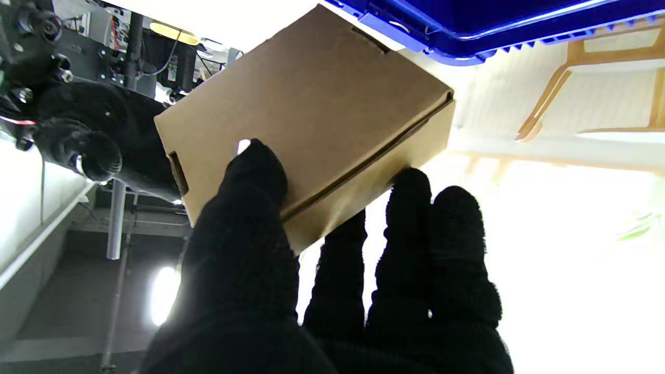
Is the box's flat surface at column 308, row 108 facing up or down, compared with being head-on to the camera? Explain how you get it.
Normal (right, down, forward): [-0.27, -0.47, -0.84]
Result: Up
